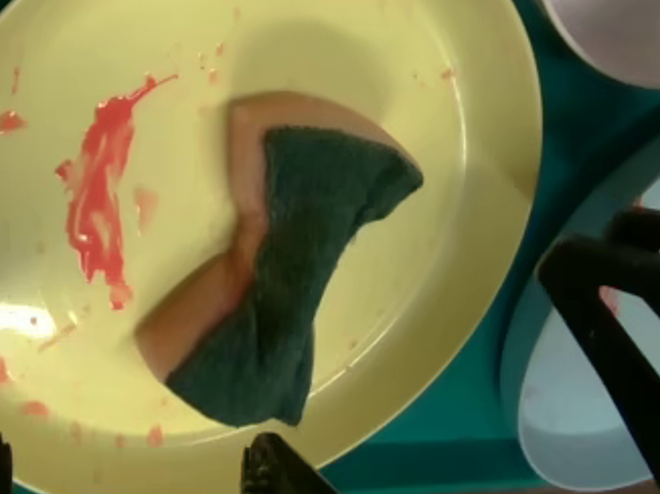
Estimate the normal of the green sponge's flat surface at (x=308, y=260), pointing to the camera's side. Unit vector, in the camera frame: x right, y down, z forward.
(0.36, 0.29, -0.89)
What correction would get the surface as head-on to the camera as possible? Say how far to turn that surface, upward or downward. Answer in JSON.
{"turn": "up", "degrees": 19}
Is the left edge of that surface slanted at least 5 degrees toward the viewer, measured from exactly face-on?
Yep.
